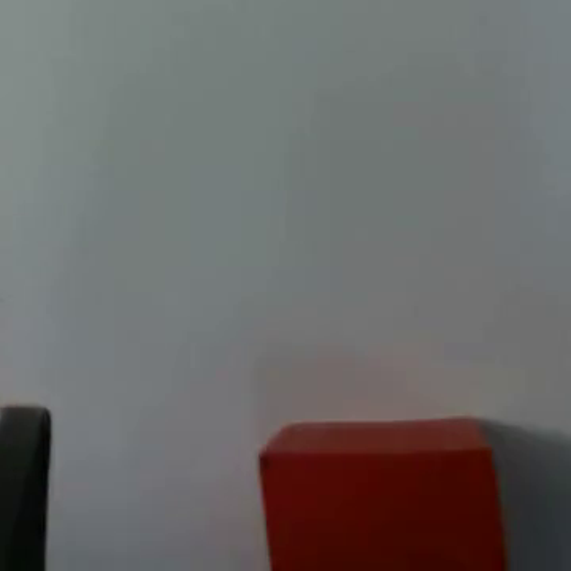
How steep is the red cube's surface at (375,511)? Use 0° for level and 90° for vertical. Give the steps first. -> Normal (right, down, forward): x=-0.13, y=-0.15, z=-0.98
Up: x=-0.13, y=-0.04, z=-0.99
Result: 6 degrees
